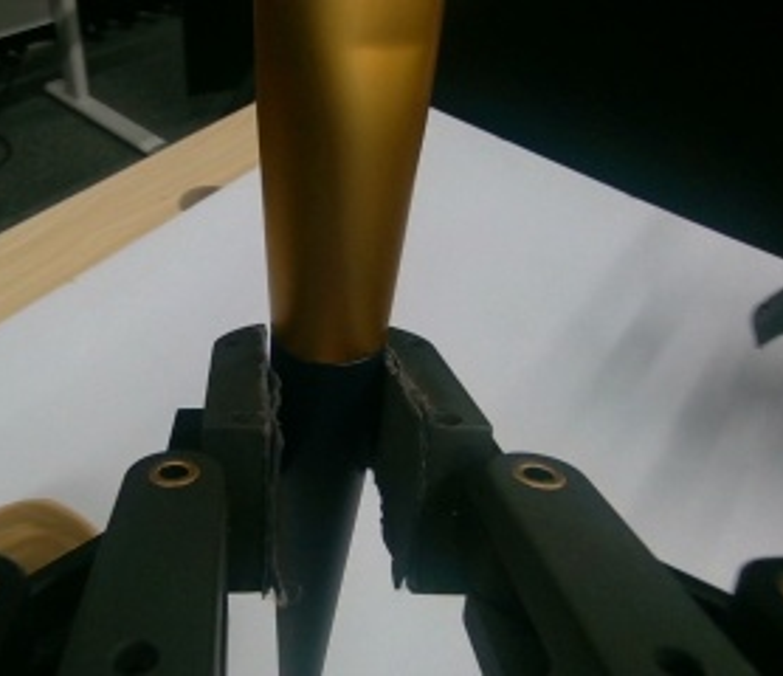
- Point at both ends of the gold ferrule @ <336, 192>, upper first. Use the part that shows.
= <348, 0> and <325, 362>
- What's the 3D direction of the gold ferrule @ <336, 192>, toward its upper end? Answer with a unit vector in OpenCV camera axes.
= x=0.11, y=-0.82, z=-0.56
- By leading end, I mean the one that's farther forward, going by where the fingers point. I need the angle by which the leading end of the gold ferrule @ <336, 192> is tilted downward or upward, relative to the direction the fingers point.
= 73° downward
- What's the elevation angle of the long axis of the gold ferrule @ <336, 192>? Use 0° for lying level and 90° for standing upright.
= 75°
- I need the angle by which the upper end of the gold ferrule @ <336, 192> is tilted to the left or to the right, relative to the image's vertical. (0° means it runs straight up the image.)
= 4° to the right
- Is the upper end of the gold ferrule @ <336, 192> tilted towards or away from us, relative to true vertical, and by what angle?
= 13° away from us
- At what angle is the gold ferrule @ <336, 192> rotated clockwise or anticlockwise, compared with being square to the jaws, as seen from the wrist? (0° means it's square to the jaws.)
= 0°
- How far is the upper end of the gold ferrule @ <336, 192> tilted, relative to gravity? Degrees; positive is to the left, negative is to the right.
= 8
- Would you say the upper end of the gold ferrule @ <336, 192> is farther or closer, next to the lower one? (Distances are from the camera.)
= closer
